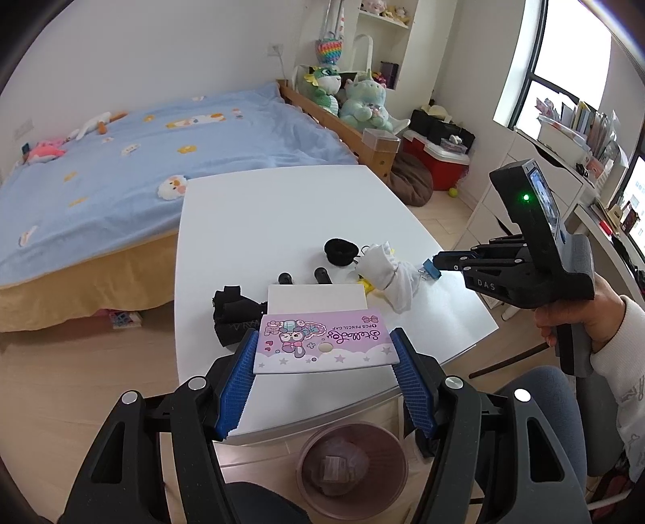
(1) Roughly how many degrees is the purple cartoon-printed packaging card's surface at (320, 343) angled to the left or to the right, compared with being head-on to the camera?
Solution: 0°.
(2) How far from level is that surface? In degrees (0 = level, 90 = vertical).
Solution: 19°.
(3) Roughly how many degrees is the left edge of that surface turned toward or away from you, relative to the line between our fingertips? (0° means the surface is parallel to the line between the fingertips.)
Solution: 0°.
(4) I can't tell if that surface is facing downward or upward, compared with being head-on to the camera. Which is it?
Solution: Up.
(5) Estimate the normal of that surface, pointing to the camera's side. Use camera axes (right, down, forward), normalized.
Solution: x=0.01, y=-0.87, z=-0.50
